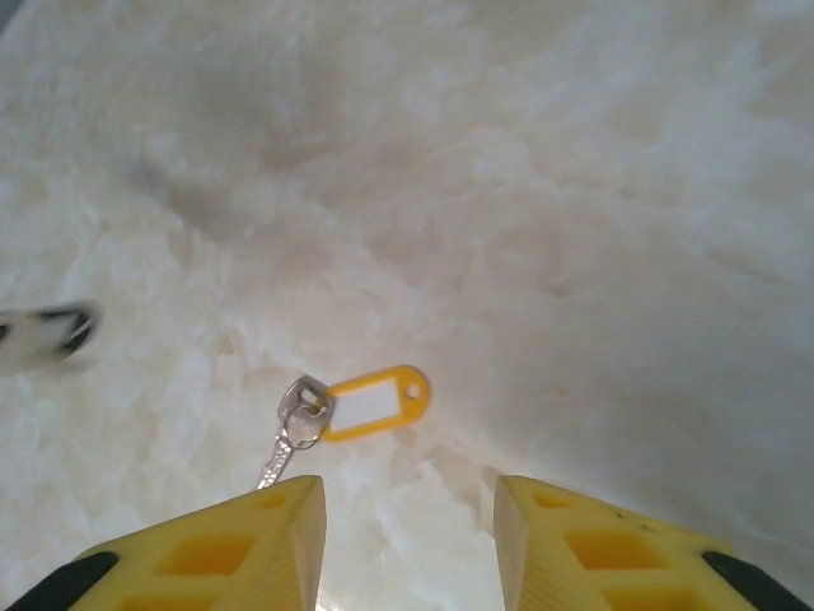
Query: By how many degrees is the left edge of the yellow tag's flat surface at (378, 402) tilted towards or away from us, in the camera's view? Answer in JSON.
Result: {"direction": "away", "degrees": 24}
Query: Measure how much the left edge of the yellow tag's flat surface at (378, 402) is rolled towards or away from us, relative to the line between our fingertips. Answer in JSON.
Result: {"direction": "away", "degrees": 21}
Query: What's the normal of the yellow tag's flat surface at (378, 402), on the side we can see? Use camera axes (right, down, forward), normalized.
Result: x=-0.35, y=-0.28, z=-0.89
